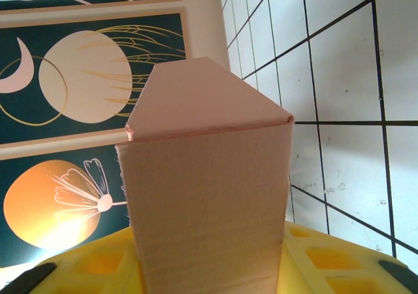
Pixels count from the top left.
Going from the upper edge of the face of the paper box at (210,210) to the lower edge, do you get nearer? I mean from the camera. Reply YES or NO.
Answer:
NO
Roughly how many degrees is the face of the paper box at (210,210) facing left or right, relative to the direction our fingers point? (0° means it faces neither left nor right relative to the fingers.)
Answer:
9 degrees right
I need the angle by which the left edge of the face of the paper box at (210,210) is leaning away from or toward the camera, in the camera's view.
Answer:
12 degrees toward
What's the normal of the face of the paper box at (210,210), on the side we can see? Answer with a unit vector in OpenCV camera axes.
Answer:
(0.16, 0.39, -0.91)
